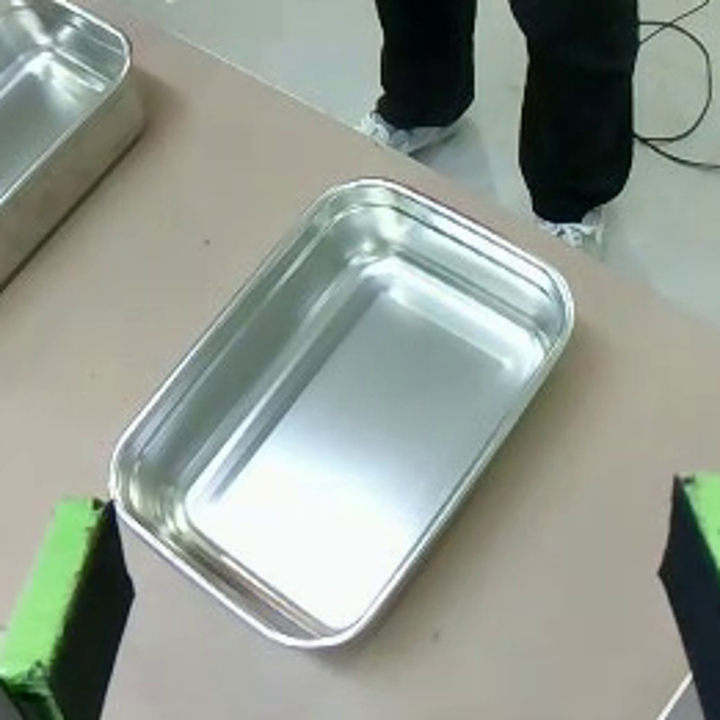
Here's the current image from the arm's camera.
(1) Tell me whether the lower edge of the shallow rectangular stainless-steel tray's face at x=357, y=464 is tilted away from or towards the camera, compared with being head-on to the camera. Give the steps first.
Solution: Normal (right, down, forward): x=-0.15, y=-0.39, z=-0.91
Result: Towards
